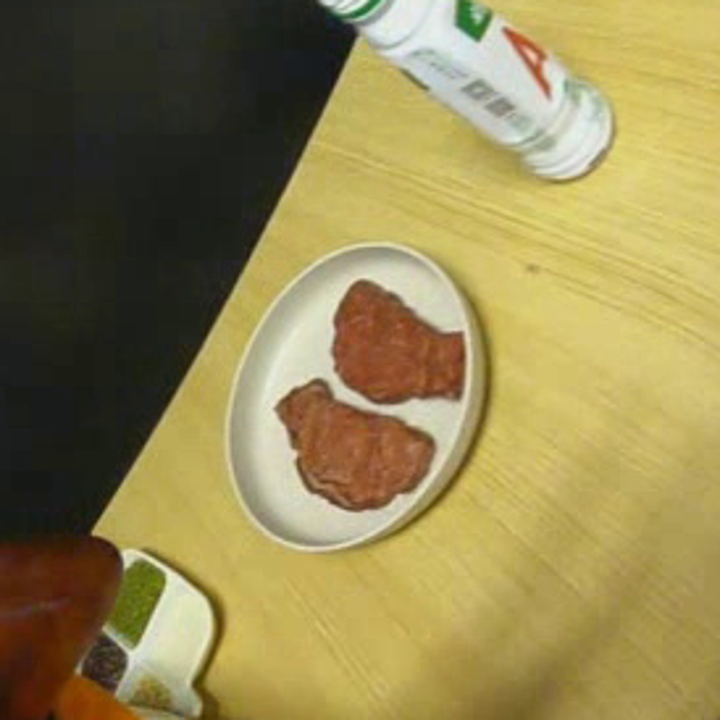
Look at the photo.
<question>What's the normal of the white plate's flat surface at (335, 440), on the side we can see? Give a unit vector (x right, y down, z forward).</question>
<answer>x=-0.64, y=-0.24, z=-0.73</answer>
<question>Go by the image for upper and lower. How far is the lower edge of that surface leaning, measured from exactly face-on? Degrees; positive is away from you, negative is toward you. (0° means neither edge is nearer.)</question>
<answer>-14</answer>
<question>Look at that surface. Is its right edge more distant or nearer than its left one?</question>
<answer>nearer</answer>
